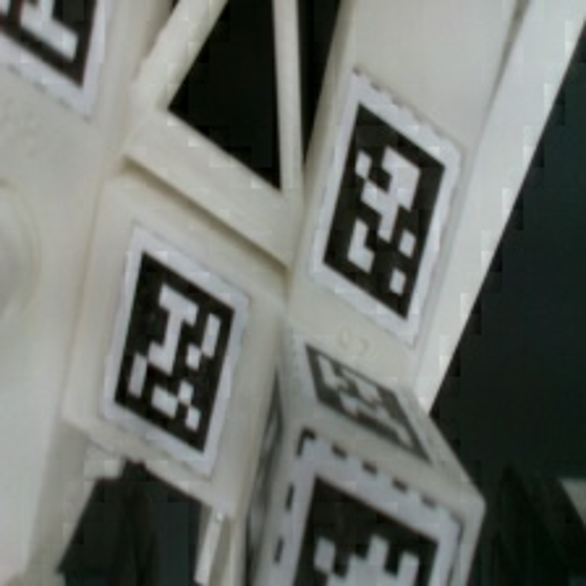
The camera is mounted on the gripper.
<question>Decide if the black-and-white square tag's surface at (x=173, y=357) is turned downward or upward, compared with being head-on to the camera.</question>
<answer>Down.</answer>
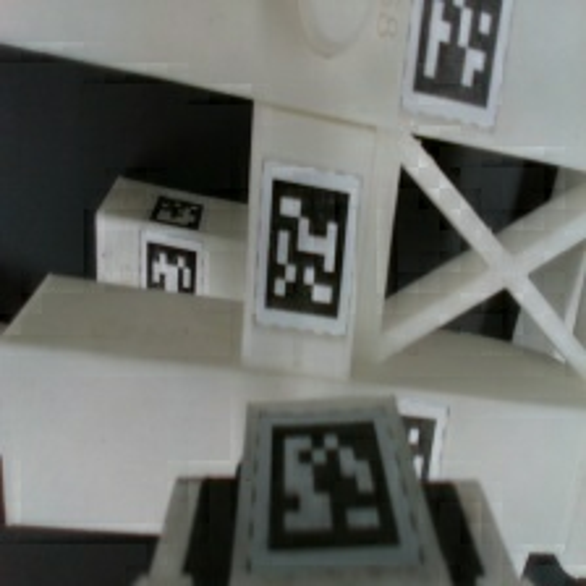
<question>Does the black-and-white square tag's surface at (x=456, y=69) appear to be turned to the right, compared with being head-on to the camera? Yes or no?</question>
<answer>Yes.</answer>
